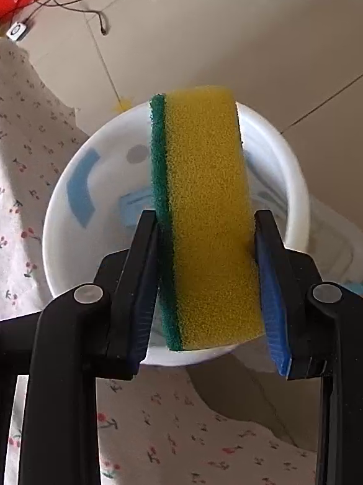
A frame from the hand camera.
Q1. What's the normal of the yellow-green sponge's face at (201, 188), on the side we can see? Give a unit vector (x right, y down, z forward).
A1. x=-0.05, y=-0.19, z=-0.98

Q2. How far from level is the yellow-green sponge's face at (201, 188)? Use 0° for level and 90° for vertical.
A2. 22°

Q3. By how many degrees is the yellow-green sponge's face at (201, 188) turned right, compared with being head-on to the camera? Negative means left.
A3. 0

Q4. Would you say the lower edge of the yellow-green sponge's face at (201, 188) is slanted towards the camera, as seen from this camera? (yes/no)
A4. yes

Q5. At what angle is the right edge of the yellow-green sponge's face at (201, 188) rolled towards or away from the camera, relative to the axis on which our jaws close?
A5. 0°

